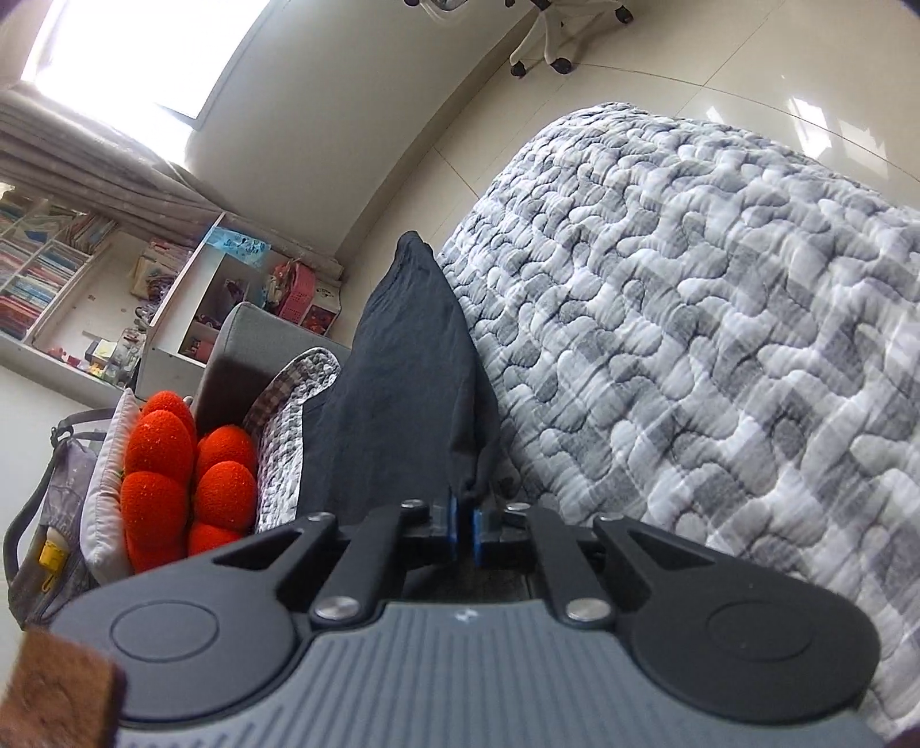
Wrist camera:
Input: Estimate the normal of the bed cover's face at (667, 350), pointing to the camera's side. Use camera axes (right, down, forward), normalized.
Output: [-0.75, -0.35, -0.55]
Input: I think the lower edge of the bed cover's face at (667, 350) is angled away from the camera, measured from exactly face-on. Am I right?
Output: No.
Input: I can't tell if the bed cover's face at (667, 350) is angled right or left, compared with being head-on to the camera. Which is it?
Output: Left.
